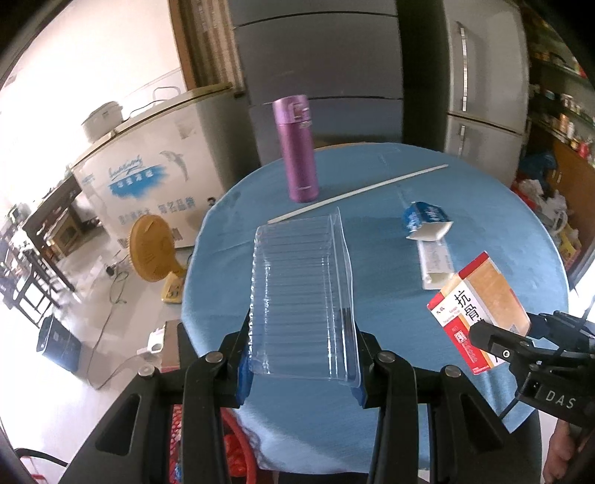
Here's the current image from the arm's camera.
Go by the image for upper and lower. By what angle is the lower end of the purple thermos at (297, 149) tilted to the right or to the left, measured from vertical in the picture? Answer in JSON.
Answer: {"direction": "right", "degrees": 9}
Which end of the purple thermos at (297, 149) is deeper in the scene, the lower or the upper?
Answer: Lower
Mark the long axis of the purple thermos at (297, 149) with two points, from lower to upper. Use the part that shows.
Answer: (305, 202) and (288, 96)
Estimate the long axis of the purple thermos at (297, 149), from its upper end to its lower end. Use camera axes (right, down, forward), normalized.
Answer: [0.14, 0.70, 0.70]
